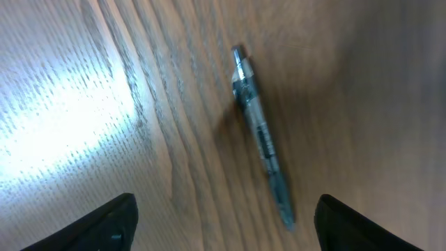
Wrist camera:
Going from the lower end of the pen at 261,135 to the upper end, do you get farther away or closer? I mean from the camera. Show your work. Ends: upper 231,47; lower 292,230
Axis, lower to upper (right, down, forward): [-0.34, -0.90, -0.27]
Result: Closer.
